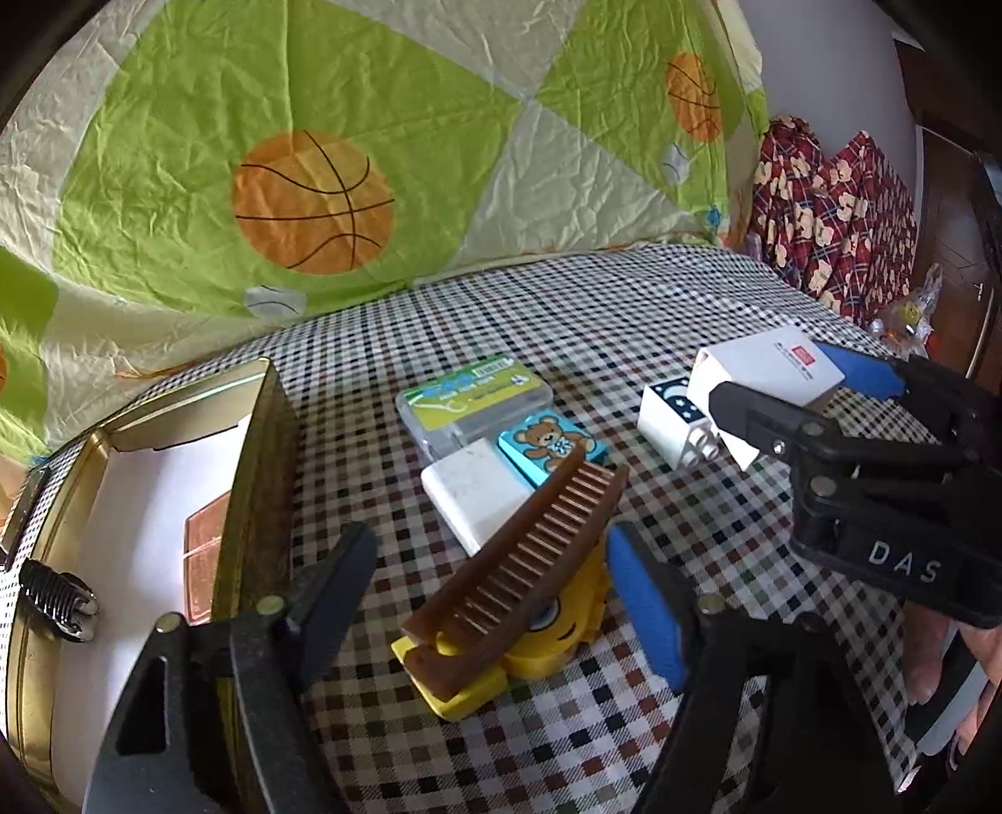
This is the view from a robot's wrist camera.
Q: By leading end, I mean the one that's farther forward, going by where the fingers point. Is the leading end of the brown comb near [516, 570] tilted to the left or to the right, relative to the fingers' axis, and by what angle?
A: to the right by 44°
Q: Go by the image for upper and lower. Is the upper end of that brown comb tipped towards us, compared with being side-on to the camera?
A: no
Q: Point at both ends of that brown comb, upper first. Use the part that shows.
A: [610, 455] and [413, 677]
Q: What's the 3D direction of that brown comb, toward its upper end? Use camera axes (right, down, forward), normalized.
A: (0.62, -0.51, 0.60)
